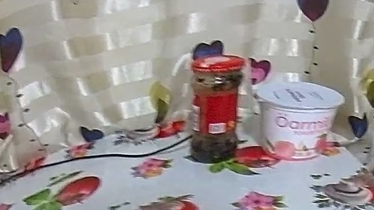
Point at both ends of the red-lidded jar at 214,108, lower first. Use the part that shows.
214,162 and 216,55
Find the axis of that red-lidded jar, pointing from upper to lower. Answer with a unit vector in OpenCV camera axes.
x=0.08, y=0.94, z=0.33
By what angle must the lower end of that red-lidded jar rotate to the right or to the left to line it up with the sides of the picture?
Turn it to the right by 1 deg
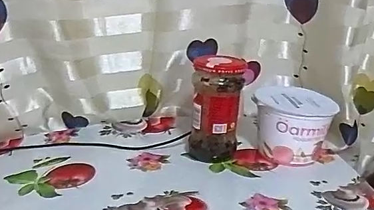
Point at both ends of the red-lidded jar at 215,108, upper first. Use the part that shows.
221,55 and 211,162
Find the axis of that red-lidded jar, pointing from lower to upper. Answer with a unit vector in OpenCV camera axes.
x=0.04, y=-0.94, z=-0.34
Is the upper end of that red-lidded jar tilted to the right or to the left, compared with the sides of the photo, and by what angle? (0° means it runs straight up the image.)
To the right by 5 deg
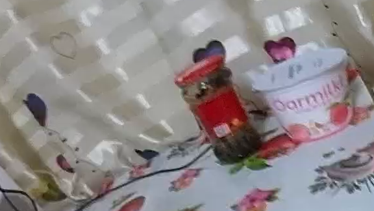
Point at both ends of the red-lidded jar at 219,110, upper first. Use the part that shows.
197,61 and 241,159
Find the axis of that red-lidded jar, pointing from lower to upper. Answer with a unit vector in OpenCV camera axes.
x=-0.44, y=-0.86, z=-0.26
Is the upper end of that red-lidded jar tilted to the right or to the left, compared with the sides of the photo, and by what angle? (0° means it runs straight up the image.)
To the left by 24 deg
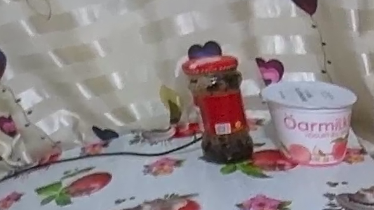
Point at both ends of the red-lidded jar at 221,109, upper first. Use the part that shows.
208,56 and 232,162
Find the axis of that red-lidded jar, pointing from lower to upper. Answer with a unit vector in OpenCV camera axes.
x=-0.22, y=-0.93, z=-0.30
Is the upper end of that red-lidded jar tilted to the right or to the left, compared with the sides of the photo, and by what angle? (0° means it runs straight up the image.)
To the left by 13 deg
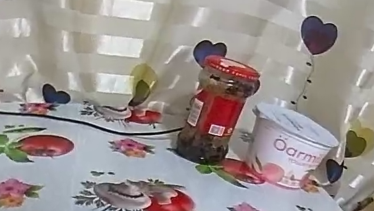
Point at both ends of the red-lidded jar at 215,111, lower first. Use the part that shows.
195,162 and 236,61
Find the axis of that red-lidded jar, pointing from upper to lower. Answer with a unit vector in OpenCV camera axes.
x=-0.30, y=0.91, z=0.29
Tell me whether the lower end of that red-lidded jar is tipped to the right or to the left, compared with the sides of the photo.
To the left
